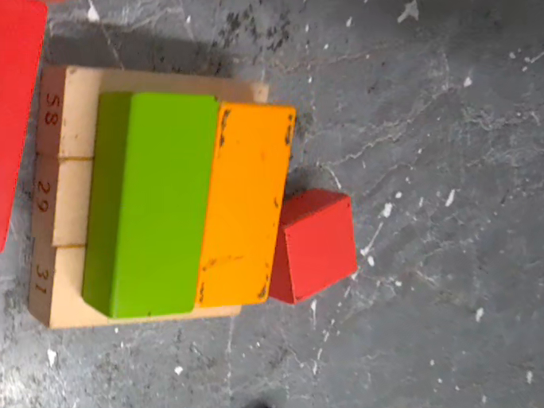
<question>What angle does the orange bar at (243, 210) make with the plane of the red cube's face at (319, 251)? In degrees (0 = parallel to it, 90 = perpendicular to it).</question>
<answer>1°</answer>
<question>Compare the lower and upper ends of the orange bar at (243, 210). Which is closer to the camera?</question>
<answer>the upper end</answer>
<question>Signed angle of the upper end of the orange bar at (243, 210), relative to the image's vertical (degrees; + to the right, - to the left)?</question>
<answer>7</answer>
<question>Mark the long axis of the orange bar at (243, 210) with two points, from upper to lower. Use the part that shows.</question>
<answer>(256, 103) and (229, 314)</answer>
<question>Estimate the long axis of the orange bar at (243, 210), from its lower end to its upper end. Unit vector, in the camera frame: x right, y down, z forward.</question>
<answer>(0.12, -0.98, -0.15)</answer>
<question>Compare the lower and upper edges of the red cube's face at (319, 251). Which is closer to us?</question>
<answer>the upper edge</answer>
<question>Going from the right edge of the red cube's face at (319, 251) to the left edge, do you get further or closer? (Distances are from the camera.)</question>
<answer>closer</answer>
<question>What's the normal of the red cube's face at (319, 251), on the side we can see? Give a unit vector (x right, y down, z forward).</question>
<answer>(0.74, 0.17, -0.65)</answer>
